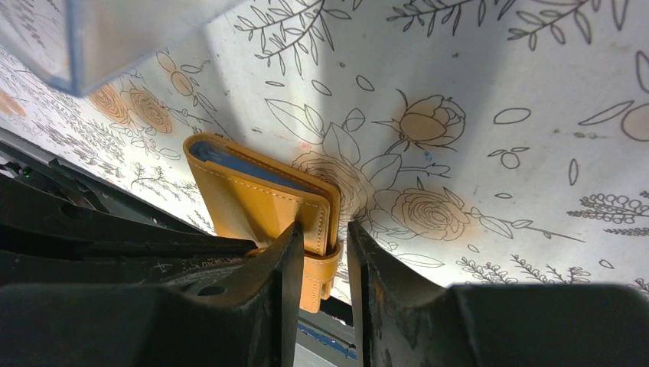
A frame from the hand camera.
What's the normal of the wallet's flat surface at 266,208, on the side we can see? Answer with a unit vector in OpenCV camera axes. (-0.38, 0.67, -0.64)
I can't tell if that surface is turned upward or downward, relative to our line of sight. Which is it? down
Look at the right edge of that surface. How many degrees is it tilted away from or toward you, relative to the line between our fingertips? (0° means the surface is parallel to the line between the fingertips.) toward by 22 degrees
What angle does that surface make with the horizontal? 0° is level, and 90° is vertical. 7 degrees
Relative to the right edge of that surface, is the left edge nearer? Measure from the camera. no
